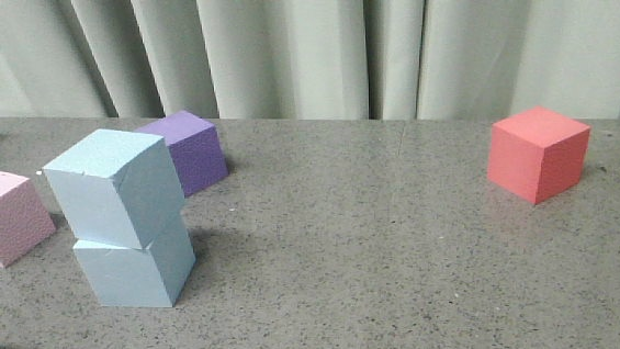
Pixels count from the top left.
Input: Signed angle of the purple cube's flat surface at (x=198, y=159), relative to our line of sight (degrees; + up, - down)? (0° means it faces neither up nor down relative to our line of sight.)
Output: -19
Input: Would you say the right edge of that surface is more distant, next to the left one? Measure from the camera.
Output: Yep
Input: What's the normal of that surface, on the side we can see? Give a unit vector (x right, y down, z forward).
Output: [0.68, 0.30, -0.67]
